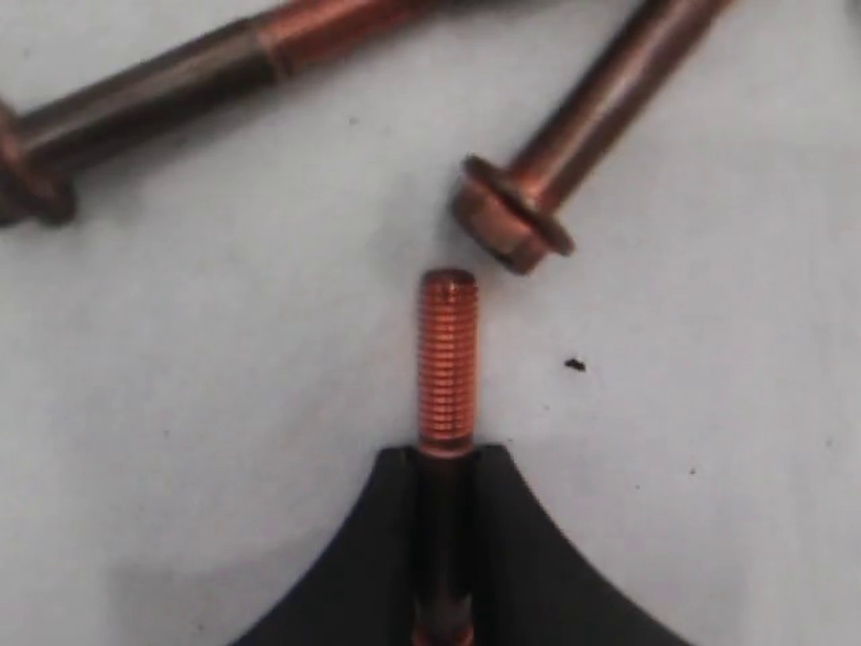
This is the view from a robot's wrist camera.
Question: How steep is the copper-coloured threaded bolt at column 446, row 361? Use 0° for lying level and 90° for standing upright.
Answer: 5°

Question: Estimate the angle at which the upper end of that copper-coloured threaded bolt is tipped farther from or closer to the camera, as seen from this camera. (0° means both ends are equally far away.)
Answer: 23° closer

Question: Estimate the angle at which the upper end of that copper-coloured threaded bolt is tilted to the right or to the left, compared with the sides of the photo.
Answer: 1° right

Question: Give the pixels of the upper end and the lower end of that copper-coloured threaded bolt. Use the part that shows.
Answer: column 448, row 269 and column 445, row 457

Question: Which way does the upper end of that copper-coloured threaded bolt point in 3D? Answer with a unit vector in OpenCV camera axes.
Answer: x=0.01, y=-0.95, z=-0.32

